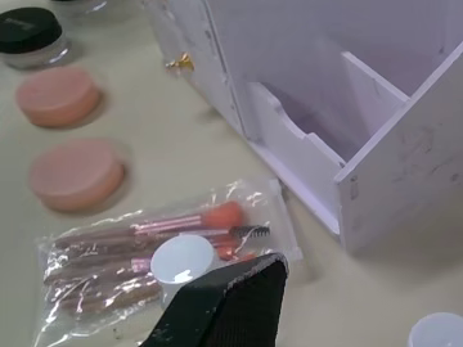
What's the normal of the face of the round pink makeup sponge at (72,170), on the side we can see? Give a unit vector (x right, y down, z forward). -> (-0.27, -0.68, -0.68)
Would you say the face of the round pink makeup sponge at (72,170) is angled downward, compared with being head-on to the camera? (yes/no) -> No.
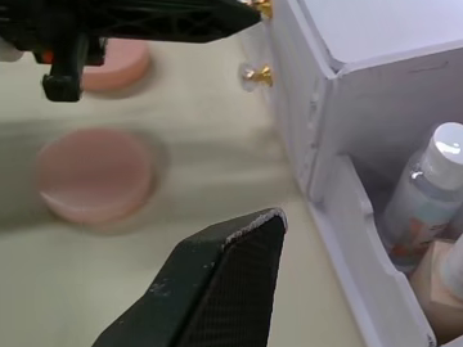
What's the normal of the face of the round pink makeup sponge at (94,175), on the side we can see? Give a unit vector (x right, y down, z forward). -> (-0.03, -0.55, -0.84)
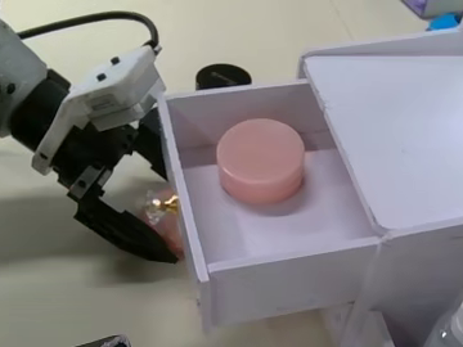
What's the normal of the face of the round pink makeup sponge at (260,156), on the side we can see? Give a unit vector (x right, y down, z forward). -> (0.00, -0.69, -0.72)
